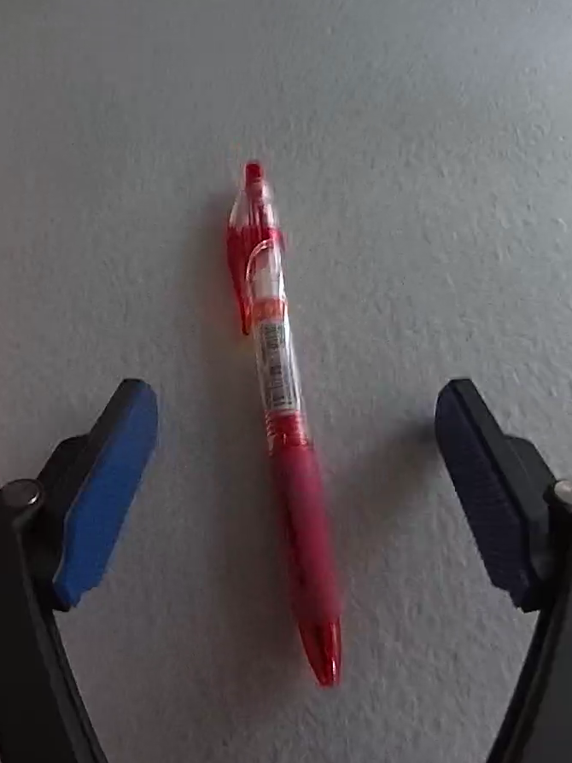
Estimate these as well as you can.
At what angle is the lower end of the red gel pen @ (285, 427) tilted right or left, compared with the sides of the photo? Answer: 10° right
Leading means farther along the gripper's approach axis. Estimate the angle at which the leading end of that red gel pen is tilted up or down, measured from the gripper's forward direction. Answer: 42° up
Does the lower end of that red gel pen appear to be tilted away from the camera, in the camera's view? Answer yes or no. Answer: no
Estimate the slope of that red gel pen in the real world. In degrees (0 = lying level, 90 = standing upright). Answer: 1°
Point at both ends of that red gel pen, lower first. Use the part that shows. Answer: (336, 685) and (241, 163)
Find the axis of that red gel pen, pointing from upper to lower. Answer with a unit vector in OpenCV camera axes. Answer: (0.17, 0.93, -0.32)
